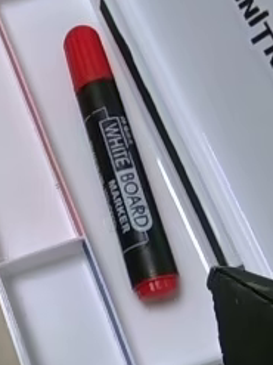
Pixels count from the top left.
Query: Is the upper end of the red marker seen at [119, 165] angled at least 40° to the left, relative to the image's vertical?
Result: No
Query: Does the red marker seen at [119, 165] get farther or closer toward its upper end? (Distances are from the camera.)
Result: Farther
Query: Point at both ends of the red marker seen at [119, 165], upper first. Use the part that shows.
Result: [76, 27] and [161, 299]
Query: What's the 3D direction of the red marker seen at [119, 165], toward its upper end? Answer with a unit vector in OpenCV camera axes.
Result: (-0.28, -0.88, 0.38)
